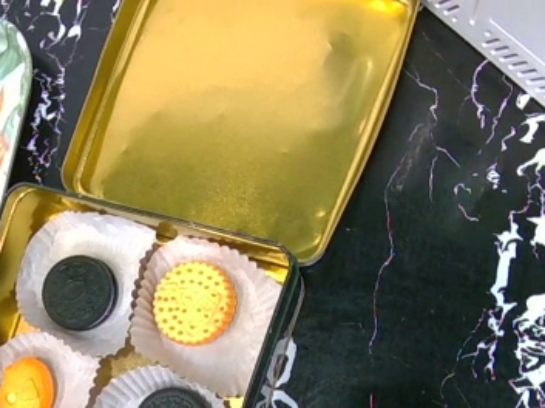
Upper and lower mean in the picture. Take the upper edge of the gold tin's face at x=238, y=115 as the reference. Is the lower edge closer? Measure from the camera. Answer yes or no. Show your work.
Normal (right, down, forward): (-0.16, -0.36, -0.92)
Result: Yes
